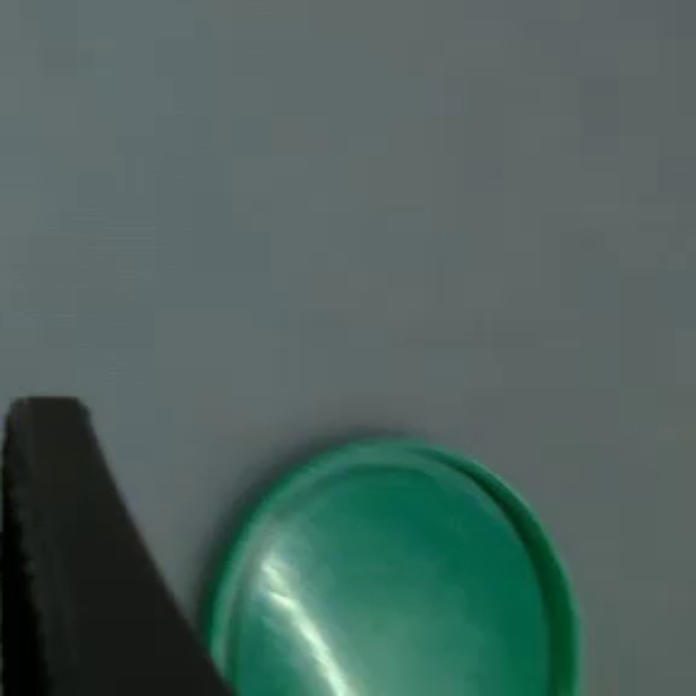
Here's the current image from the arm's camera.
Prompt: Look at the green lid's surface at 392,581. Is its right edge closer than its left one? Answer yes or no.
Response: no

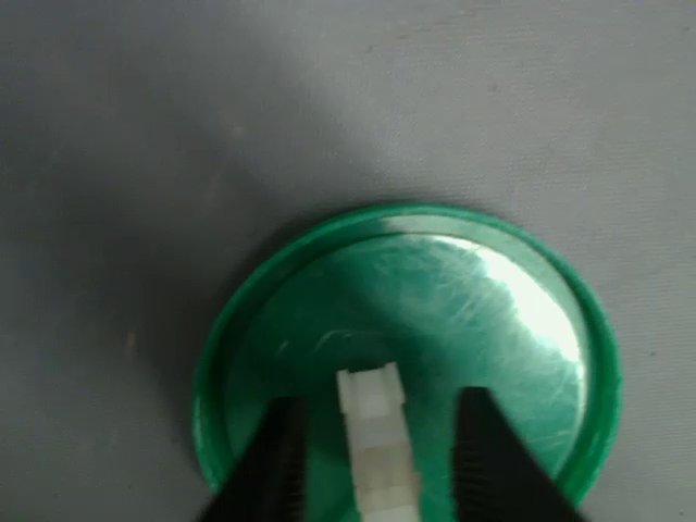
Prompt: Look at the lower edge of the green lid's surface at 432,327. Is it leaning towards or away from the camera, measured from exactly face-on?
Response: away from the camera

